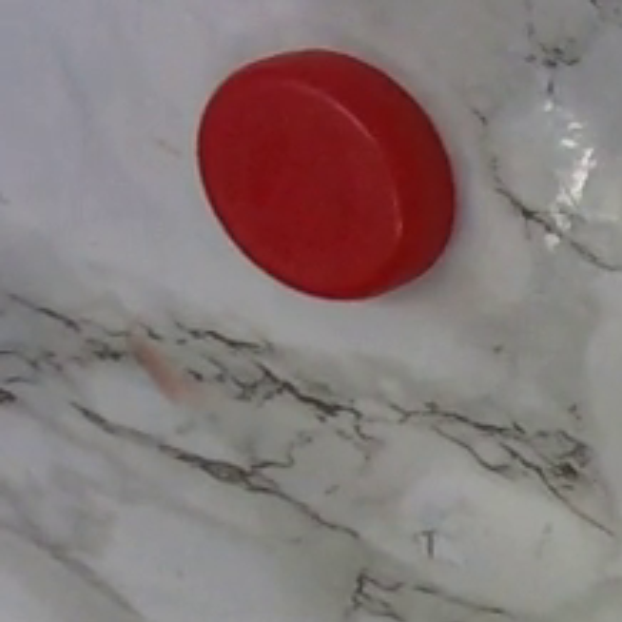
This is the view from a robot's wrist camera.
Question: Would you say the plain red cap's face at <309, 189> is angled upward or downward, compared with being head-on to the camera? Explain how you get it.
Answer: Normal (right, down, forward): x=-0.44, y=0.24, z=-0.86
Result: Downward

